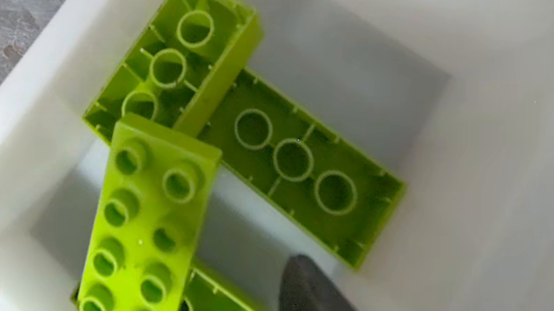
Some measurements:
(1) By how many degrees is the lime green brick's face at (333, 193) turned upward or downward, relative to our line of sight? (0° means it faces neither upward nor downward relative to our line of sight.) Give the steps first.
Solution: Normal (right, down, forward): [0.05, -0.07, -1.00]
Result: 0 degrees.
